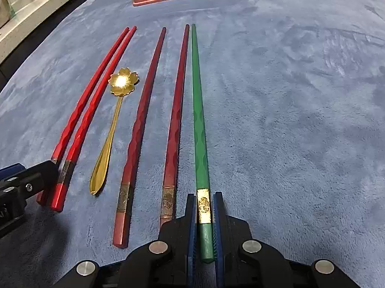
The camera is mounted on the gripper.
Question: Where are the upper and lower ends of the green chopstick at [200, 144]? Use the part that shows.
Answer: [193, 24] and [208, 263]

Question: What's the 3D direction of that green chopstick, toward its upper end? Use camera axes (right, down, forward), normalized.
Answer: (-0.03, -0.81, 0.59)

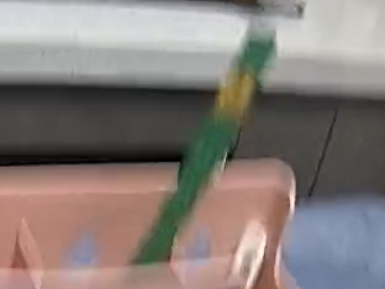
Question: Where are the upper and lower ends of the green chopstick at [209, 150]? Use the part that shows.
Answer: [269, 28] and [144, 269]

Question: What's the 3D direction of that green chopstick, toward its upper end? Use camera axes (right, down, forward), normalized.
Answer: (0.48, -0.88, -0.06)

